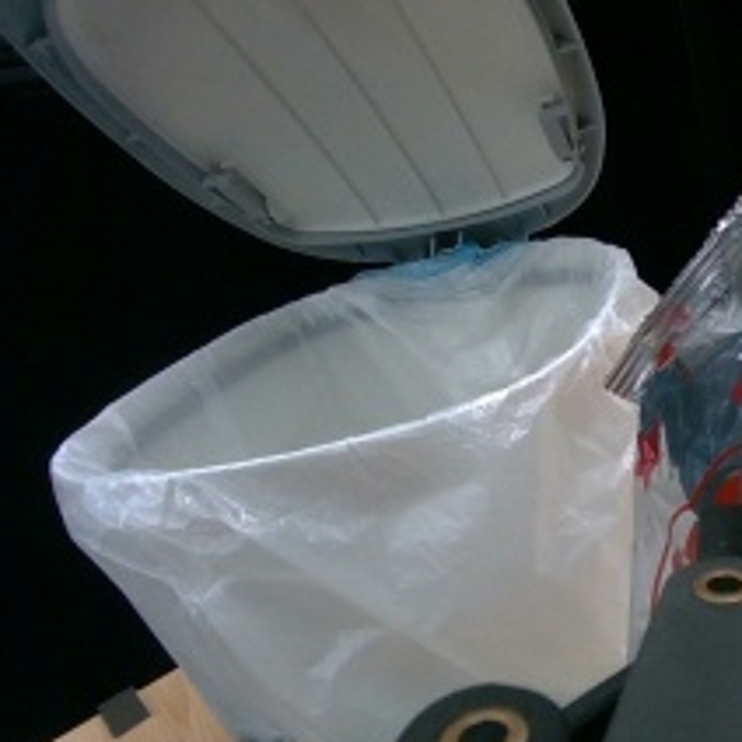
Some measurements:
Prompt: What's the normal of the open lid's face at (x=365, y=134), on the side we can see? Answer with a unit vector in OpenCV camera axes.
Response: (-0.10, 0.85, -0.51)

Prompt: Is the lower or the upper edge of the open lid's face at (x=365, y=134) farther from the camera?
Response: the lower edge

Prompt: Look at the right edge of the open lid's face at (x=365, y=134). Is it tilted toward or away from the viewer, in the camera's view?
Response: toward the viewer

